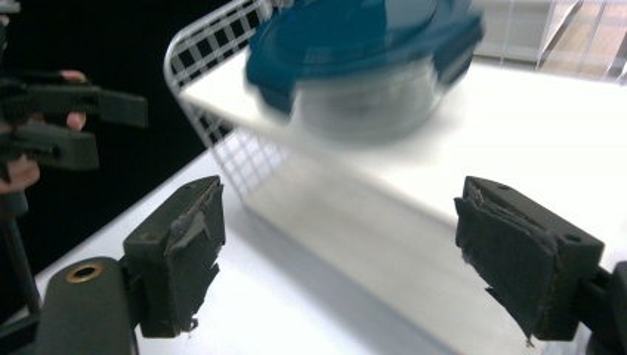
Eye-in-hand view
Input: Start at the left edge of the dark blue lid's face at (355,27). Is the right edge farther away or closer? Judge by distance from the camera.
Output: Closer.
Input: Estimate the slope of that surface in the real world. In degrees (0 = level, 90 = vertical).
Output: 5°.
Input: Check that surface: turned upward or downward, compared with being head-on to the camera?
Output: Up.
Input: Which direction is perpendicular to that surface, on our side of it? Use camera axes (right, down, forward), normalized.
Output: (-0.22, -0.66, -0.72)
